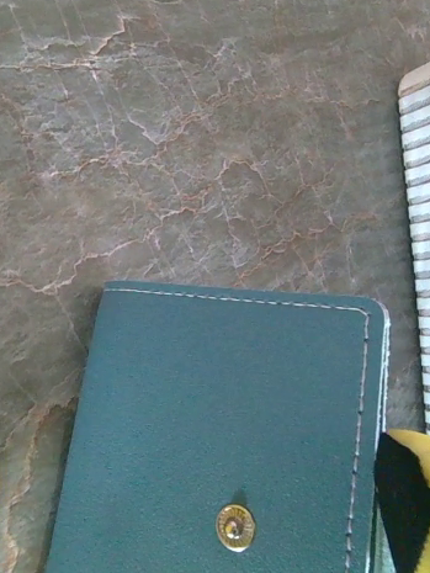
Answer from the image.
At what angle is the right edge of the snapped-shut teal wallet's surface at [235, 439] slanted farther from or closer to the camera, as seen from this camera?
closer to the camera by 17°
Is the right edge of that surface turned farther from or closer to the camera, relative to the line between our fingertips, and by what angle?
closer to the camera by 22°
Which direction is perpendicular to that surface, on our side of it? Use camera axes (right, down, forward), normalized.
[-0.34, -0.29, -0.89]
